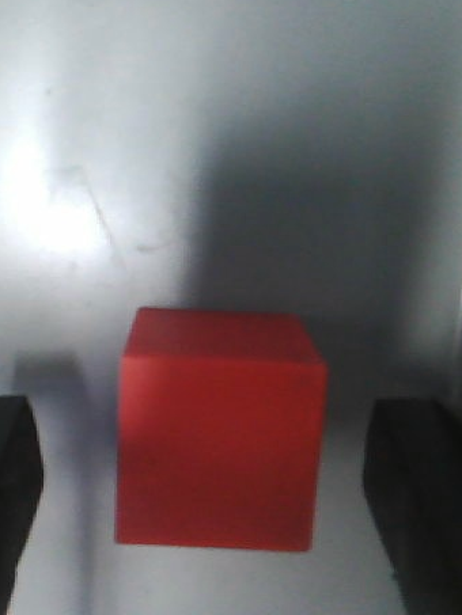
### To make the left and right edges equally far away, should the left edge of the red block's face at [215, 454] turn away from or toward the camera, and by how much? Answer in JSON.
{"turn": "away", "degrees": 2}

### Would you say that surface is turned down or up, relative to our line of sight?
Down.

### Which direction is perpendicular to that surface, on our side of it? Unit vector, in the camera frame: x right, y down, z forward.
x=0.06, y=0.19, z=-0.98

